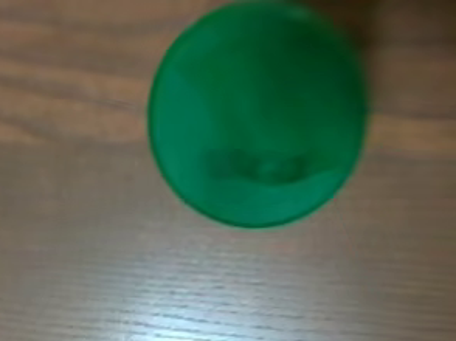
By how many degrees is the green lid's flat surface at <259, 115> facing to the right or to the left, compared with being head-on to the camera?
Left by 4°.
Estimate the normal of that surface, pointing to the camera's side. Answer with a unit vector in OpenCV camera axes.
[-0.13, -0.01, -0.99]
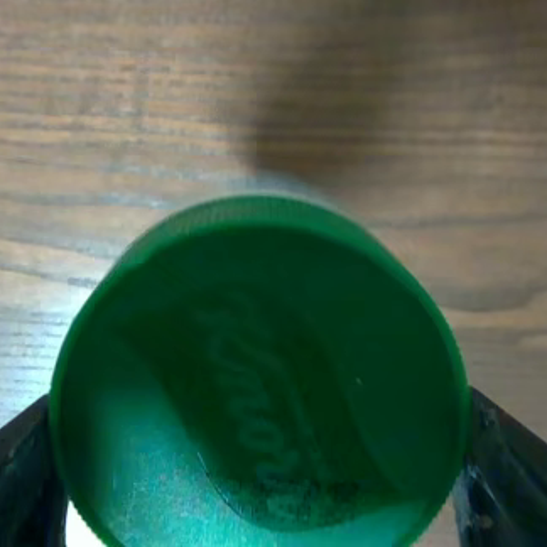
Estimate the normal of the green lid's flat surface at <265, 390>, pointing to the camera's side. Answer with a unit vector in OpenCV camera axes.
[0.02, 0.20, -0.98]
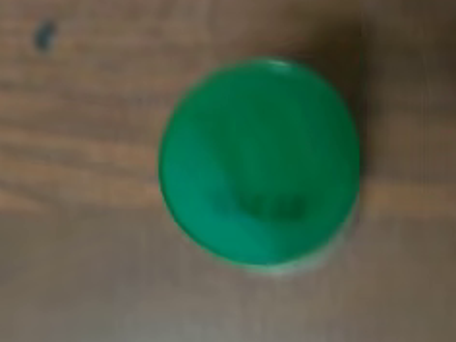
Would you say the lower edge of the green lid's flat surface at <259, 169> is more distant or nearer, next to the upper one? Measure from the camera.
Nearer.
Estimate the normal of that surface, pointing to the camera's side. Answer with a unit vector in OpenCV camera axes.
[-0.14, -0.19, -0.97]
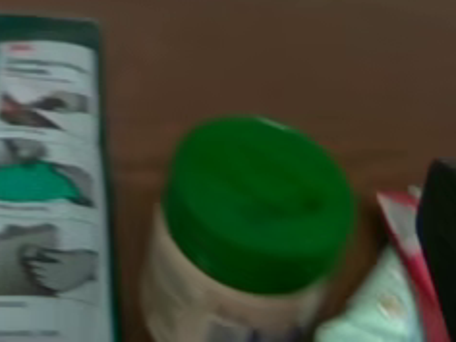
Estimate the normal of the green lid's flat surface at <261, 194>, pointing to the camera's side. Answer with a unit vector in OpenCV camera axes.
[0.19, -0.64, -0.74]
